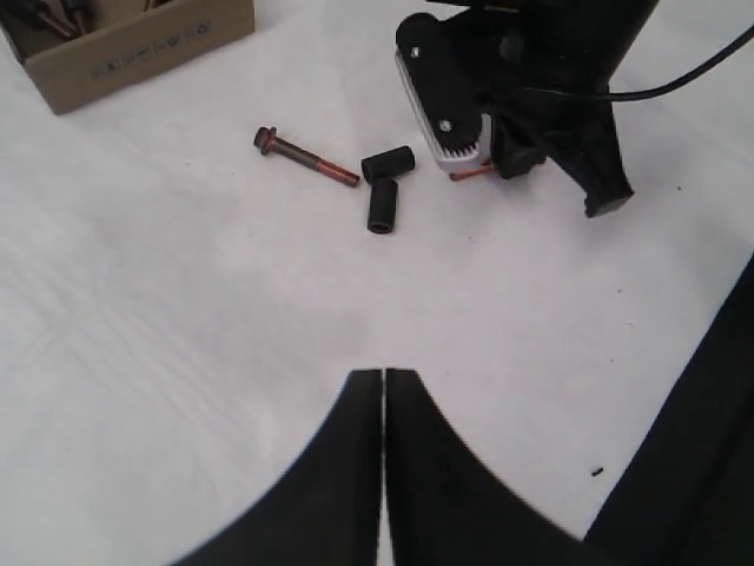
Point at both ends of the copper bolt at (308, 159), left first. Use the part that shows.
(256, 134) and (358, 183)
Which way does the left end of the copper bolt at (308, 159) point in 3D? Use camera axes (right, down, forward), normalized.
x=-0.90, y=-0.42, z=-0.04
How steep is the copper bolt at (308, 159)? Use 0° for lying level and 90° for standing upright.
3°
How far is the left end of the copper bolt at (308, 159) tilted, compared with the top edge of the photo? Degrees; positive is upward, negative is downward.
25
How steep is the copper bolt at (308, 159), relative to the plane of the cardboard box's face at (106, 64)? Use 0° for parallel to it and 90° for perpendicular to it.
62°
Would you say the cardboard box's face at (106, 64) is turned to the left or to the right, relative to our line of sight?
to the right
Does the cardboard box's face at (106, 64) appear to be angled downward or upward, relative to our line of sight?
downward
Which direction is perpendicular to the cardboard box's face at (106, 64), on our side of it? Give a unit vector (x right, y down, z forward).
x=0.62, y=0.76, z=-0.17
